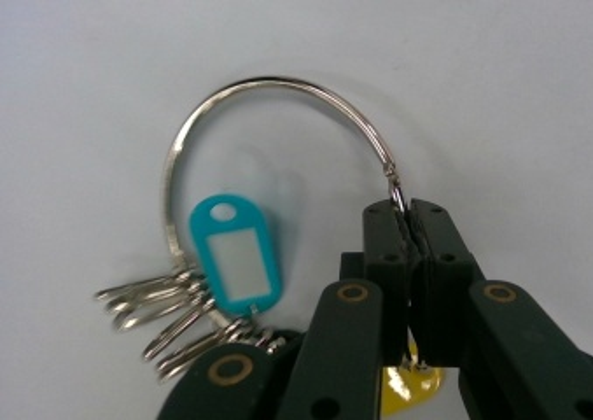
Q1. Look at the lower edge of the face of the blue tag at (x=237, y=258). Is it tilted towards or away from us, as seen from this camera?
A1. away

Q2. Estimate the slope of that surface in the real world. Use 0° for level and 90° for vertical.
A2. 6°

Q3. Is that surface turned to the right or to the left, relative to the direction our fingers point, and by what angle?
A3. 3° left

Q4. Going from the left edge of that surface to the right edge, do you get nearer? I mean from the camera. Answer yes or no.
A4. yes

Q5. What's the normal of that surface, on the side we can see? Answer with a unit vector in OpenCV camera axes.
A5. x=-0.23, y=0.17, z=-0.96

